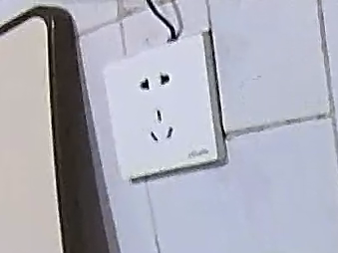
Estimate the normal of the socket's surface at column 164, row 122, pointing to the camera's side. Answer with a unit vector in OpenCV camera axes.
[-0.66, 0.08, -0.75]
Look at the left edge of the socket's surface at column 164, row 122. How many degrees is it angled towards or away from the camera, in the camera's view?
42 deg away from the camera
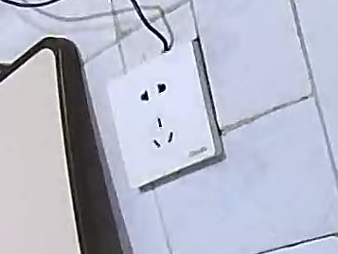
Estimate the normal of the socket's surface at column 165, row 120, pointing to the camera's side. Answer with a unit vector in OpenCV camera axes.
[-0.67, 0.05, -0.74]
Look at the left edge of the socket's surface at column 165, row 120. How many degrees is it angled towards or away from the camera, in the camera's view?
42 deg away from the camera
